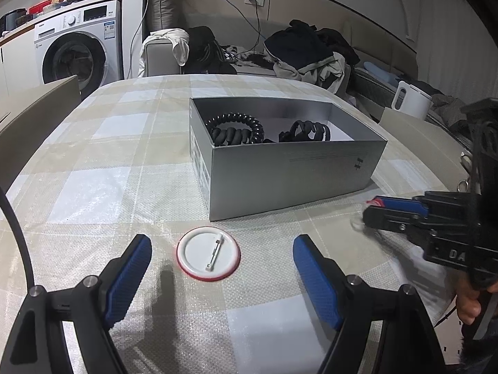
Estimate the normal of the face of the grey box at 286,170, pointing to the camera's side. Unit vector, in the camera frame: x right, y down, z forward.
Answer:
(0.36, 0.64, -0.68)
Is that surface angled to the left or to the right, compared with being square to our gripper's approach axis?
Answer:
right
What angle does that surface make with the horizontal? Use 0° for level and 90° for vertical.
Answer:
90°
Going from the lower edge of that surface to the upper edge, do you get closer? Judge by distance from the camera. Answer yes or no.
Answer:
yes
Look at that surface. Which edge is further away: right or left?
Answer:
right
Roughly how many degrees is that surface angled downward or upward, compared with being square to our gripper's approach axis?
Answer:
down by 25°
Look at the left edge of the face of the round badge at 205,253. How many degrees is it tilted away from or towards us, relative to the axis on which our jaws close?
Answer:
towards by 3°
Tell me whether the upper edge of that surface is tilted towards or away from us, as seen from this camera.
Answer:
away
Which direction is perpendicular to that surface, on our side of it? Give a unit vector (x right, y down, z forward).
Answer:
(0.16, -0.73, -0.66)
